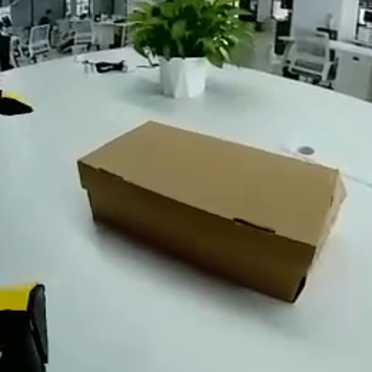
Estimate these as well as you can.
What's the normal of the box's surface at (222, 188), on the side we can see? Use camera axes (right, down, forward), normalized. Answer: [-0.02, -0.83, -0.56]
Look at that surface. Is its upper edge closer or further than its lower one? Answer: Further.
